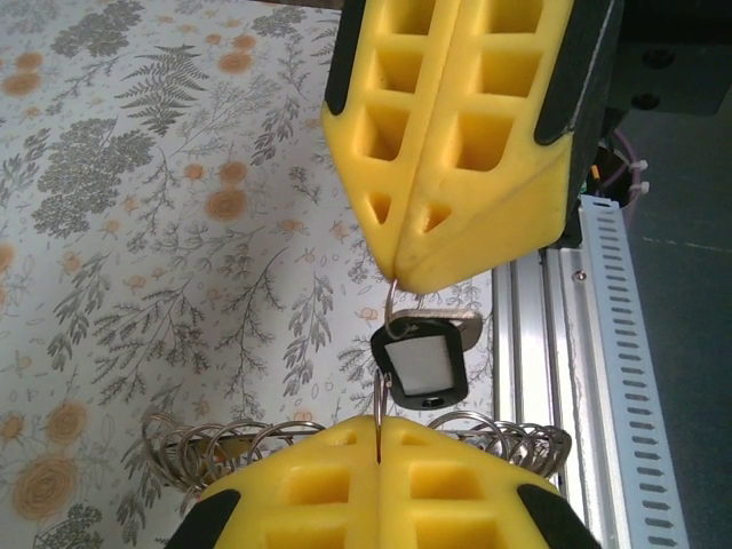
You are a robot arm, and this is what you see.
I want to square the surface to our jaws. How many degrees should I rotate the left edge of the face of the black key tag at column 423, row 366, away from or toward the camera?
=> turn it 1 deg toward the camera
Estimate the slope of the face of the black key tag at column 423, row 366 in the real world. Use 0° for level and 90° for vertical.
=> 67 deg
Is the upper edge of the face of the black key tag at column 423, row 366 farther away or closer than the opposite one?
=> closer
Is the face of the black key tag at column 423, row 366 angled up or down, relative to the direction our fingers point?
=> down
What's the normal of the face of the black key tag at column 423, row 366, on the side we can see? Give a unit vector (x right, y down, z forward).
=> x=-0.02, y=0.61, z=-0.80
